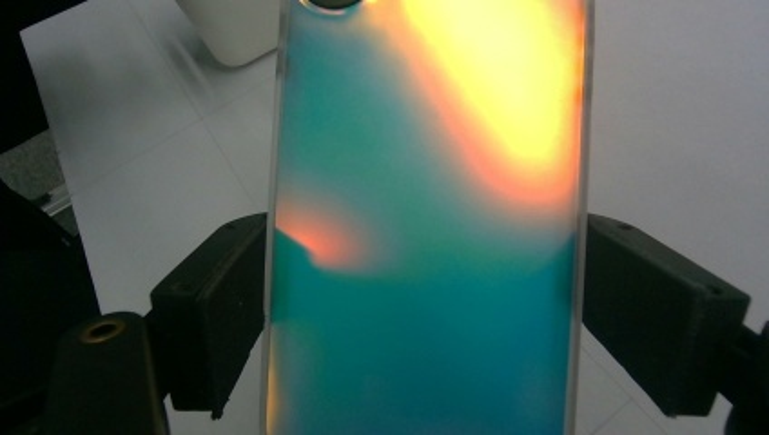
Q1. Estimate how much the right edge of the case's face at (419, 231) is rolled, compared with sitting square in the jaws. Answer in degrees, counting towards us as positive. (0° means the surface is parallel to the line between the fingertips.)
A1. 2

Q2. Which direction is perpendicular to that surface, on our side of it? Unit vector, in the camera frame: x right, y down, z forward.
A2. [-0.02, -0.01, -1.00]

